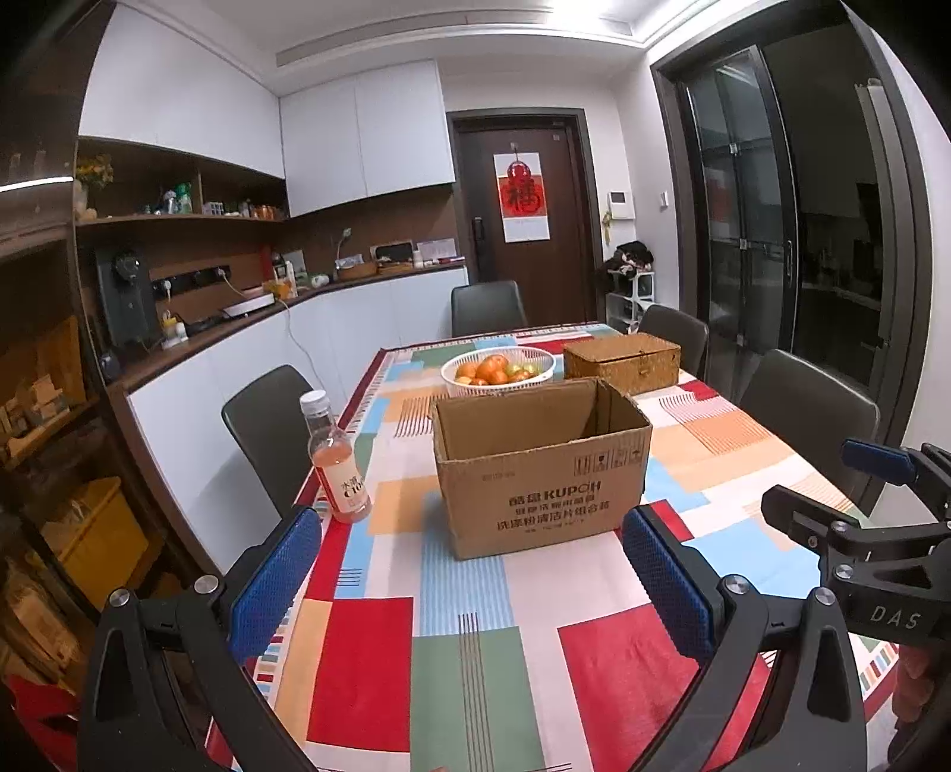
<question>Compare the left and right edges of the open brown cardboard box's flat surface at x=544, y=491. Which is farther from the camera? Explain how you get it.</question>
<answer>Normal (right, down, forward): (0.10, 0.40, -0.91)
Result: right</answer>
